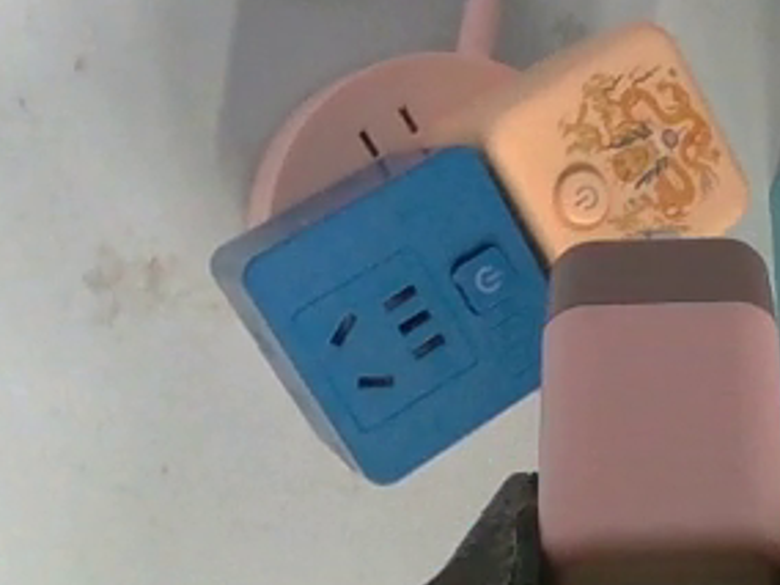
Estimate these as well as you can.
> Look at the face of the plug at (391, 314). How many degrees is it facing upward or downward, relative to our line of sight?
4 deg down.
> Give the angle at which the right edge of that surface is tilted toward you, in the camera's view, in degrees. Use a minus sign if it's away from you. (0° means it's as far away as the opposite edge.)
-13
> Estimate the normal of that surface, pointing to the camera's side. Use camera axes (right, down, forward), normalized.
[0.23, 0.05, -0.97]
